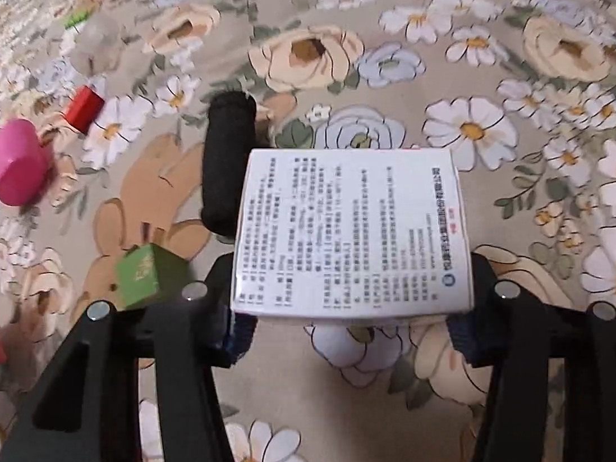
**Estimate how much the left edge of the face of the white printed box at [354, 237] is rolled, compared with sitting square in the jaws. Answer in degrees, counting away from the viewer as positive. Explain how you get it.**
Normal (right, down, forward): (-0.12, -0.31, -0.94)
Line between the fingertips: (0.99, 0.02, -0.13)
Result: 0

